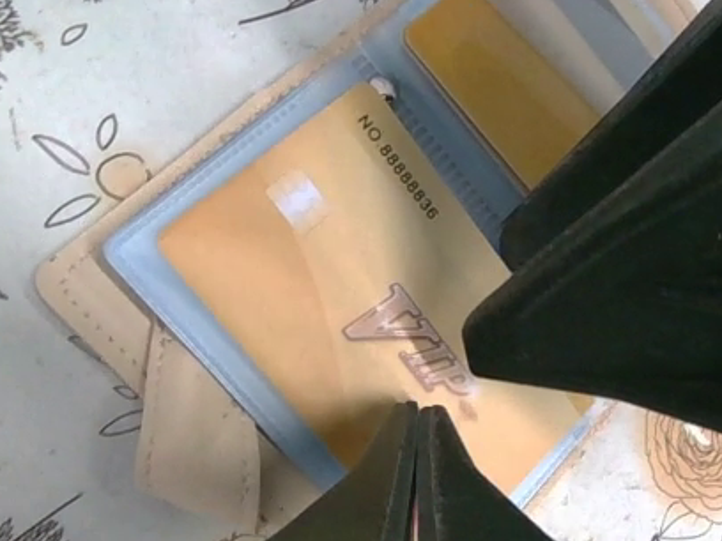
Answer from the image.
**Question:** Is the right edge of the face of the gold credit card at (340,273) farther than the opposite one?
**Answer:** Yep

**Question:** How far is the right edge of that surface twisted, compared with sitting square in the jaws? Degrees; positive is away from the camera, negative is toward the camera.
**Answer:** 21

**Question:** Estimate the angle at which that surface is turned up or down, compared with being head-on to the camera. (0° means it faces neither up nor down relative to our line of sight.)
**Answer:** 9 deg up

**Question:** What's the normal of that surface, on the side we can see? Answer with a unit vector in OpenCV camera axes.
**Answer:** (0.27, -0.16, -0.95)

